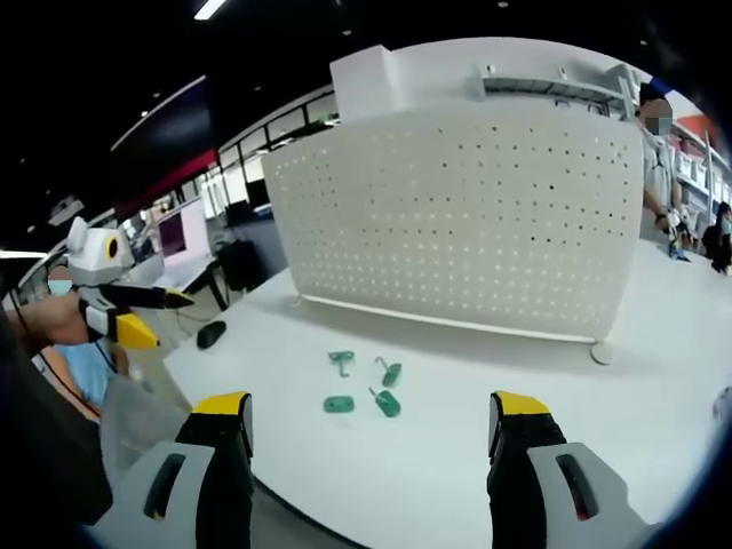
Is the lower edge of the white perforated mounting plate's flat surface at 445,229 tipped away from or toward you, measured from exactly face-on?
Away from me.
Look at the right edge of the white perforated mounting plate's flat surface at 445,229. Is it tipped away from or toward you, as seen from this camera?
Toward me.
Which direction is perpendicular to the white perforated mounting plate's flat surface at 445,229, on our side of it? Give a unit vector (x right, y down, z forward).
[-0.49, 0.45, -0.74]
